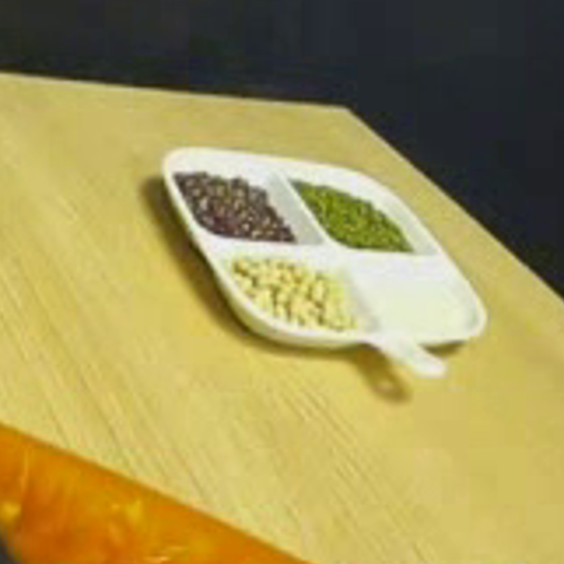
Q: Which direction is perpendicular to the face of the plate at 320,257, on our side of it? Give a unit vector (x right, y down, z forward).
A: [0.43, -0.75, -0.50]
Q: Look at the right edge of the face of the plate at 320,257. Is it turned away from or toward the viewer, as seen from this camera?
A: away from the viewer
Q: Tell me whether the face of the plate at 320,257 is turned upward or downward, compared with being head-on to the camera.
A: upward
